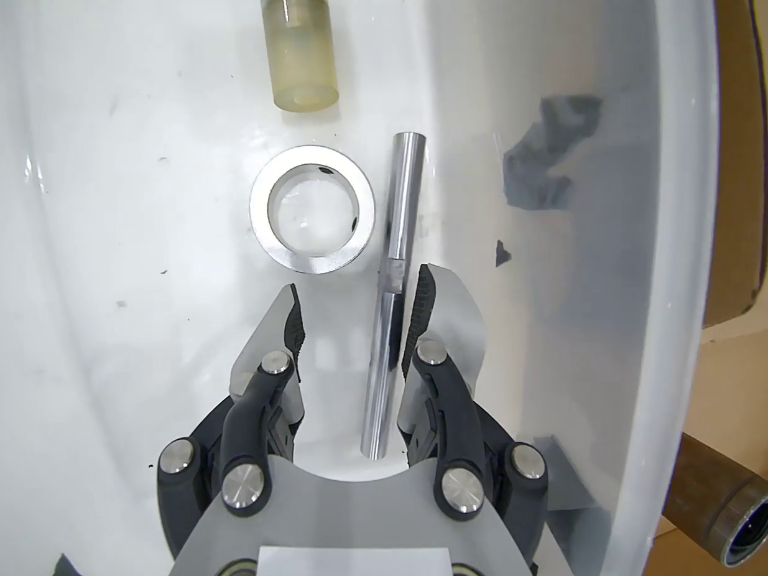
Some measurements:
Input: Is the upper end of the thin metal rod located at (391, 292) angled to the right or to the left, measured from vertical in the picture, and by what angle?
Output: Right by 7°
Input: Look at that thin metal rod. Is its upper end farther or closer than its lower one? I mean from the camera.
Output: Closer
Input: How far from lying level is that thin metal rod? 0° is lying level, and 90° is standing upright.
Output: 0°
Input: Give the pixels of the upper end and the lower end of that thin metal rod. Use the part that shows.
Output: (410, 132) and (370, 458)
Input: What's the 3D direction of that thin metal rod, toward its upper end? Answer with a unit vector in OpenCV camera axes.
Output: [0.11, -0.98, -0.19]
